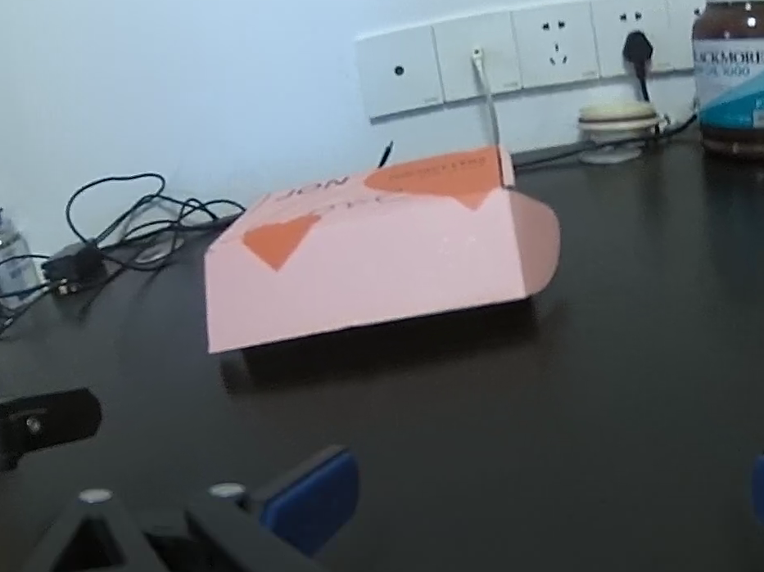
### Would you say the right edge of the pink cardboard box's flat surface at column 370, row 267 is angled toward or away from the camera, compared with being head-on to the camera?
Toward the camera

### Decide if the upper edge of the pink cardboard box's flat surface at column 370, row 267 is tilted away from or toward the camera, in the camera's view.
Away from the camera

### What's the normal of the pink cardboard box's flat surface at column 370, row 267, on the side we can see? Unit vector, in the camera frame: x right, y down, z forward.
(-0.25, -0.17, -0.95)

